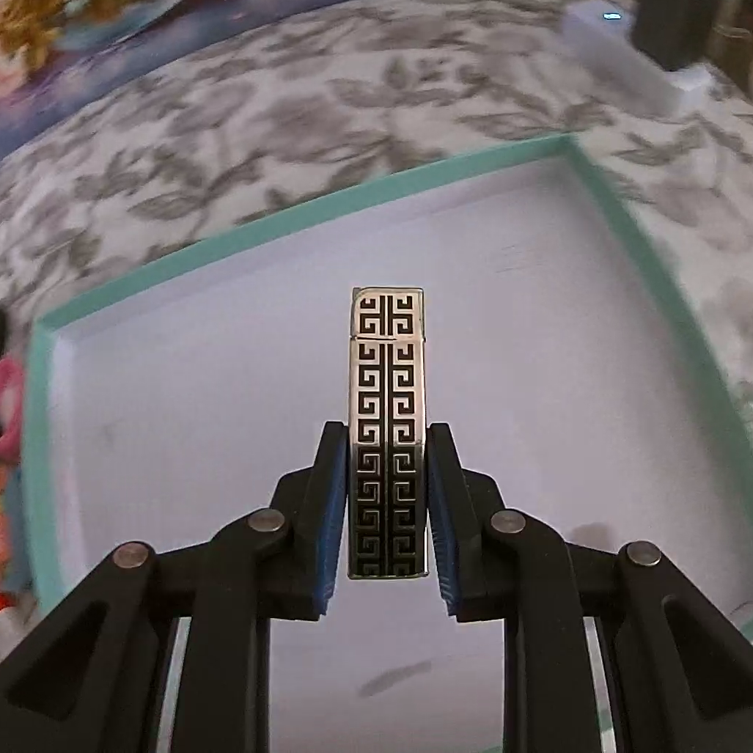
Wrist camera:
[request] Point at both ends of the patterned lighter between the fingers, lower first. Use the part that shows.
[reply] (387, 578) and (386, 288)
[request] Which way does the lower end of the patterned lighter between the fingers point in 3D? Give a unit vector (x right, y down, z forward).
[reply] (0.00, 0.97, -0.25)
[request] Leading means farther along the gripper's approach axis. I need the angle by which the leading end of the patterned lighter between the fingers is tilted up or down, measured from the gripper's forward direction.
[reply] 53° up
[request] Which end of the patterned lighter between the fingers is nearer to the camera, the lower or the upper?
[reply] the lower end
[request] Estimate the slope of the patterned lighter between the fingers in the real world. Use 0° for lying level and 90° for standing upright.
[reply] 4°
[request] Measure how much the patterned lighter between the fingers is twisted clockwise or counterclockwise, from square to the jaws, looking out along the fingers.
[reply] 0°
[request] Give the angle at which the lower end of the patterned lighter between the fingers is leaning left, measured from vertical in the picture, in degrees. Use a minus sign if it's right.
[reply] 0
